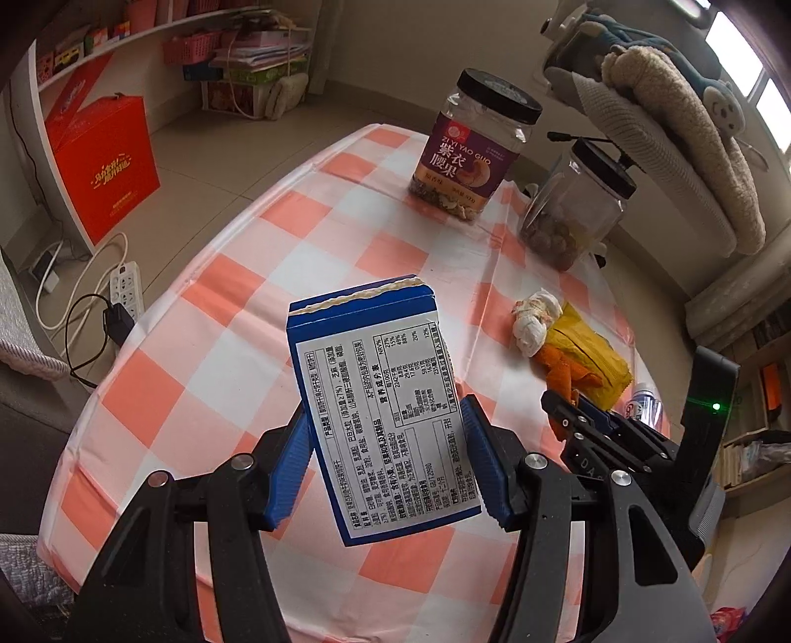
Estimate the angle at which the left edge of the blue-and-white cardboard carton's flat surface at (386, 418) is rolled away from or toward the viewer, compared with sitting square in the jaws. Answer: 3° toward
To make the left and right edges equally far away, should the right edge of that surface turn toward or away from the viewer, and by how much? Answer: turn it 4° toward the viewer
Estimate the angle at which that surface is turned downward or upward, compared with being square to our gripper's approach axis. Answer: 23° up
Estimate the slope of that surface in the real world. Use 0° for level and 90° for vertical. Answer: 23°
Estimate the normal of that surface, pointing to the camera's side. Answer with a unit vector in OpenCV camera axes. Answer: x=0.09, y=-0.16, z=-0.98
